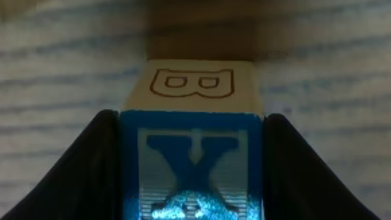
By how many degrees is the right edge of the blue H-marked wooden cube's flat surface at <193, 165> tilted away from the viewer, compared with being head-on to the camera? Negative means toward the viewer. -5
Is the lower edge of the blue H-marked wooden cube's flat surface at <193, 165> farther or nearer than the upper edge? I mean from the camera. Farther.
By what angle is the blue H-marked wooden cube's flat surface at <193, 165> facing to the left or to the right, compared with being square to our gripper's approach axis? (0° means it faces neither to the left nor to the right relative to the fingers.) To the left by 4°.
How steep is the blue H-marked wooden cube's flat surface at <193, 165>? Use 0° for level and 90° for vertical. 14°.
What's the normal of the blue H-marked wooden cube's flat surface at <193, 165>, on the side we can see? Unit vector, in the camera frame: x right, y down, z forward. [-0.08, 0.20, -0.98]
